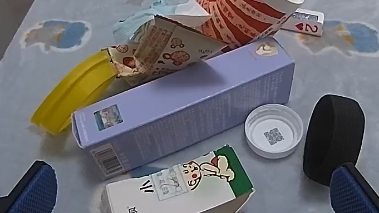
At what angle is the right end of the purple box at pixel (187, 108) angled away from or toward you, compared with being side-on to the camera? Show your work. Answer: Ends: right (293, 61); left (81, 152)
Axis, left to right (right, down, forward): [0.91, -0.39, 0.16]
Result: Away by 10°
